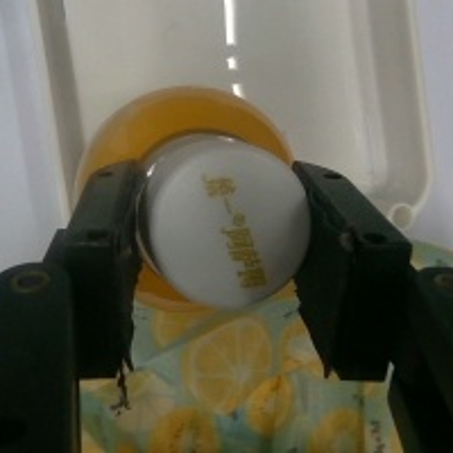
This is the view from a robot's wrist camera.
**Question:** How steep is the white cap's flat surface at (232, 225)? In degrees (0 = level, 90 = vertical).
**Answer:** 5 degrees.

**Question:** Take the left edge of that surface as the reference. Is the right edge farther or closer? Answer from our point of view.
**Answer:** Farther.

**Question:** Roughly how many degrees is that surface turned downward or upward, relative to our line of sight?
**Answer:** Down by 7 degrees.

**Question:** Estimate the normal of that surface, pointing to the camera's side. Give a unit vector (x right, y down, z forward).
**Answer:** x=0.19, y=0.12, z=-0.97

